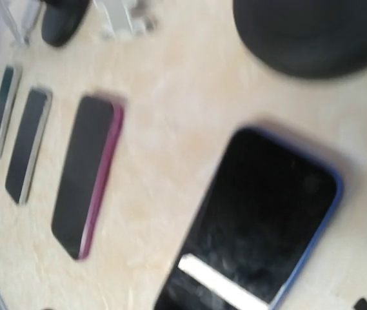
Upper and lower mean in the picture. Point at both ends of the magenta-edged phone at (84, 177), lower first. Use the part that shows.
(66, 258) and (104, 98)
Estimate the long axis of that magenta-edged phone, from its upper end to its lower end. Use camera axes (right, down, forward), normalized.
(-0.29, 0.95, 0.14)
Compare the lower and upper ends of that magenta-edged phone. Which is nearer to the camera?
upper
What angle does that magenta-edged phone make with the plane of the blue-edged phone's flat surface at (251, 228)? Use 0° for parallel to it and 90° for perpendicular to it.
1°
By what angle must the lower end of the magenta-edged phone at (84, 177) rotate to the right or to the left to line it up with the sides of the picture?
turn it 14° right
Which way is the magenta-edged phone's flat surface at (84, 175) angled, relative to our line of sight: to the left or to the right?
left
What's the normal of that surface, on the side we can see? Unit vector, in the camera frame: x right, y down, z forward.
(-0.69, -0.11, -0.71)
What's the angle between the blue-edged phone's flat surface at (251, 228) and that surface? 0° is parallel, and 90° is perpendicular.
1°
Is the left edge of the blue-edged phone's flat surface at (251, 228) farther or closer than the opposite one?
farther
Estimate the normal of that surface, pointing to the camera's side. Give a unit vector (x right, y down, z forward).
(-0.69, -0.12, -0.71)
